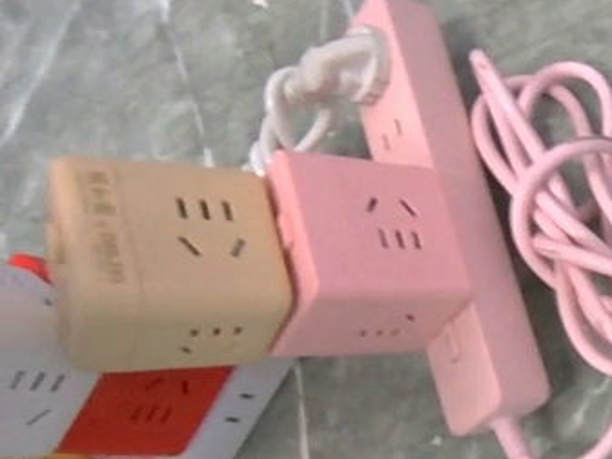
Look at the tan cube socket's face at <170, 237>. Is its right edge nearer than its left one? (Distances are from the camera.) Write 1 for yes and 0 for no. 0
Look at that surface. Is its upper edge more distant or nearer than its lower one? more distant
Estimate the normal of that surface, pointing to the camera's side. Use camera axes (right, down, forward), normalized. [0.26, -0.51, -0.82]
